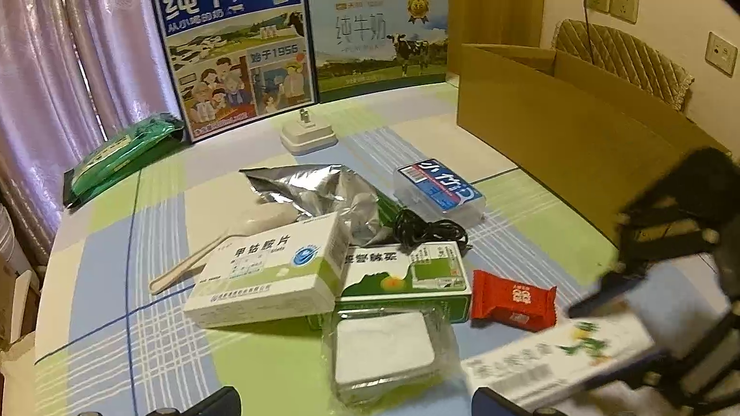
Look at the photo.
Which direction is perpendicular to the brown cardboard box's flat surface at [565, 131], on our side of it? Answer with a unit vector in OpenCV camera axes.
x=-0.90, y=0.32, z=-0.31
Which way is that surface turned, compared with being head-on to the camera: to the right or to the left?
left
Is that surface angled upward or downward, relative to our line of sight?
down
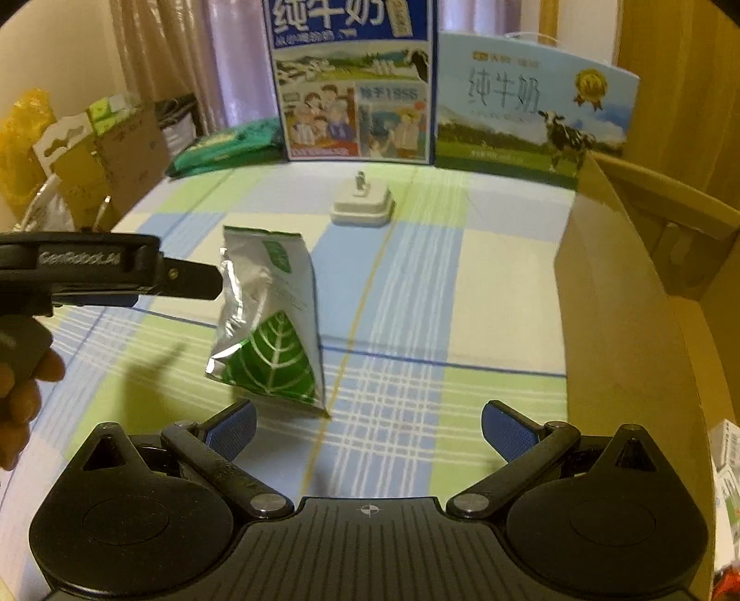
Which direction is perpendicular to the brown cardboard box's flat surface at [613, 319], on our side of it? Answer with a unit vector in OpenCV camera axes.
x=-0.96, y=-0.13, z=0.25
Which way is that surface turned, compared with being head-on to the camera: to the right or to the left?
left
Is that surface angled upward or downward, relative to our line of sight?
up
